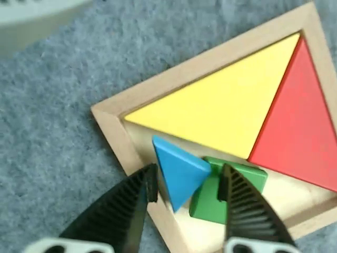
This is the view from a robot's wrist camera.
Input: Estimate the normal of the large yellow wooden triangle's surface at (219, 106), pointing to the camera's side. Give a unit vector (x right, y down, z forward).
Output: (0.02, 0.17, -0.98)
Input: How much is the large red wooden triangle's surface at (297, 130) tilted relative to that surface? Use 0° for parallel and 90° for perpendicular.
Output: 1 degree.
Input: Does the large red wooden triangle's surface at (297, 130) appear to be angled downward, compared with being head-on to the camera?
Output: Yes.
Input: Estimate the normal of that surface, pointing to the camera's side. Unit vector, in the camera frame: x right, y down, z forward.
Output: (0.04, 0.18, -0.98)
